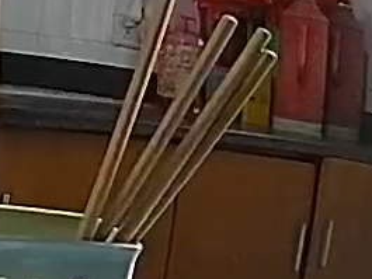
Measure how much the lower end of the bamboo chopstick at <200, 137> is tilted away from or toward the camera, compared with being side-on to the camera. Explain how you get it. Ends: lower <122, 237>; upper <273, 36>
Axis, upper to lower (right, down, forward): (-0.63, 0.78, 0.04)
Result: Away by 2°
